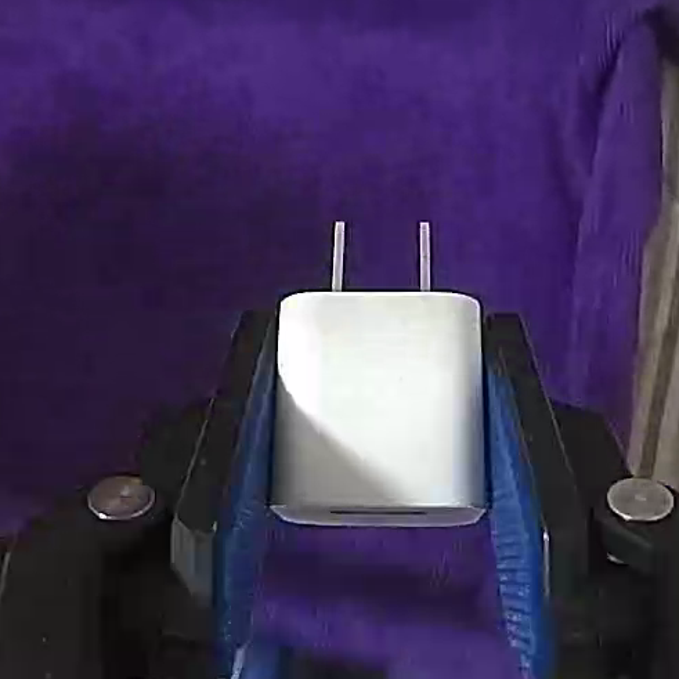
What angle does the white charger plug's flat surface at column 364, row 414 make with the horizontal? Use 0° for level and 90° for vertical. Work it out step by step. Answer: Normal (right, down, forward): x=-0.15, y=-0.19, z=-0.97
Up: x=-0.14, y=-0.35, z=-0.93
Result: 10°
